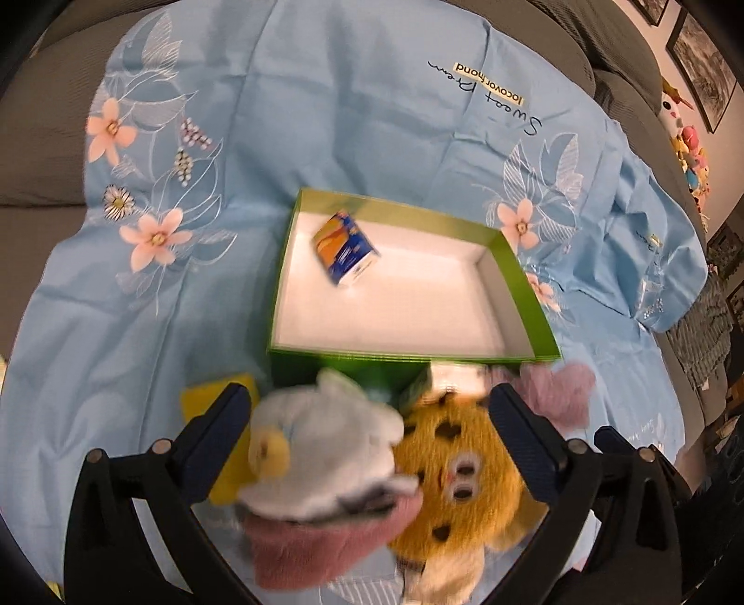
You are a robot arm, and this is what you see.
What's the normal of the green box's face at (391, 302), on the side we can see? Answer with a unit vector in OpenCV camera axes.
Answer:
(0.27, -0.56, -0.78)
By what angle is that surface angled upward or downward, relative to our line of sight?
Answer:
Upward by 37 degrees
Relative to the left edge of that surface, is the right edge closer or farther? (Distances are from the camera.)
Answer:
Farther
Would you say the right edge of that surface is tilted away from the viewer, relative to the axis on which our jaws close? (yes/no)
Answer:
Yes
